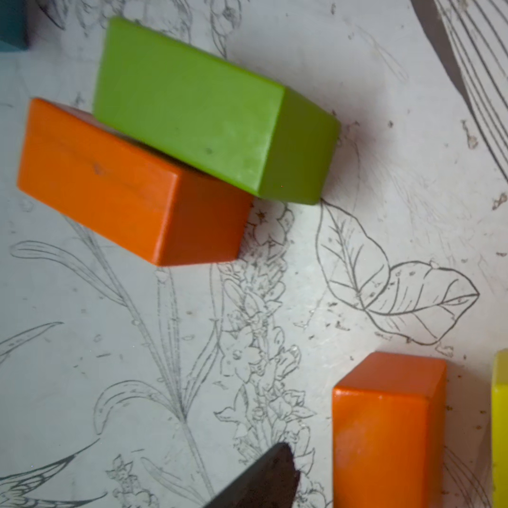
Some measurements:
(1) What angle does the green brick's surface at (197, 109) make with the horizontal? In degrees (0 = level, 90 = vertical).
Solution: 1°
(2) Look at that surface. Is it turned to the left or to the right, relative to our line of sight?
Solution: Left
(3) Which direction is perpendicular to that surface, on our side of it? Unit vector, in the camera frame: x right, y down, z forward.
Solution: [-0.65, 0.05, -0.76]
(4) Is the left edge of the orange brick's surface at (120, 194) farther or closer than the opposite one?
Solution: Farther
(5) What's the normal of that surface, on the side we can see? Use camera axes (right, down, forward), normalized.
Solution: [-0.66, 0.05, -0.75]
